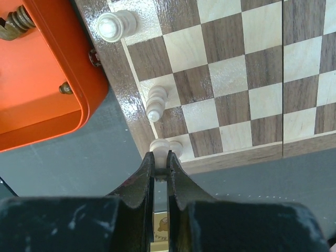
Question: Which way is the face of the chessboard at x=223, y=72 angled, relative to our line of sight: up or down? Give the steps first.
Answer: Normal (right, down, forward): x=-0.03, y=0.49, z=-0.87
Result: Down

